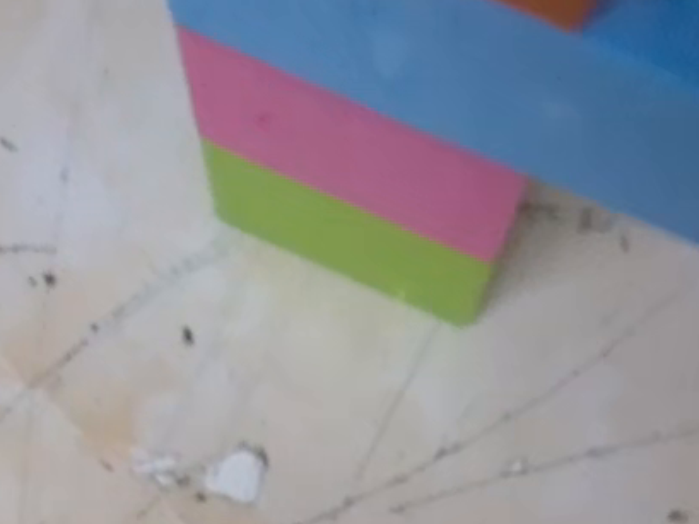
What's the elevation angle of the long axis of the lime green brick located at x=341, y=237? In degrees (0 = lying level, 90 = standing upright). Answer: 3°.
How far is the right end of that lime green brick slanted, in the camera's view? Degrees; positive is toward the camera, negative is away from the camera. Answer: 3
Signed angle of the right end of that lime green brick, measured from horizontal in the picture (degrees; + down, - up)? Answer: 24
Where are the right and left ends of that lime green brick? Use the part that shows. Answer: x=483, y=299 and x=197, y=174
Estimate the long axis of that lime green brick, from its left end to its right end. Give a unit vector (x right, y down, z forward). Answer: (0.93, 0.36, -0.04)
